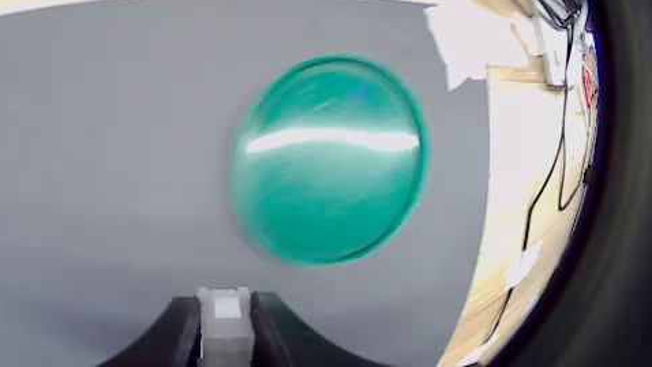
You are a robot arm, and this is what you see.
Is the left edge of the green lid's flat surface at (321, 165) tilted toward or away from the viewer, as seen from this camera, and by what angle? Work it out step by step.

Normal (right, down, forward): [0.22, 0.03, -0.97]
Result: 12 degrees toward

